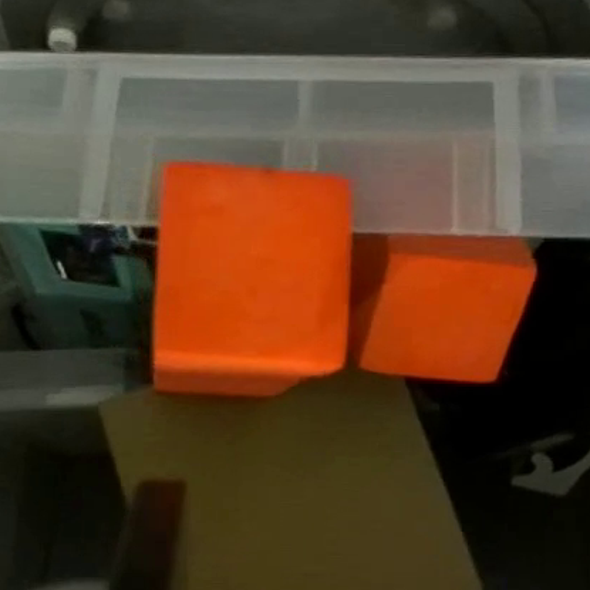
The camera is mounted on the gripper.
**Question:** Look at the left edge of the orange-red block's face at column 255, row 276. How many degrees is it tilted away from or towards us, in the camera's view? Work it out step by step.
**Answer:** Normal (right, down, forward): x=0.08, y=-0.14, z=-0.99
Result: 3° towards.

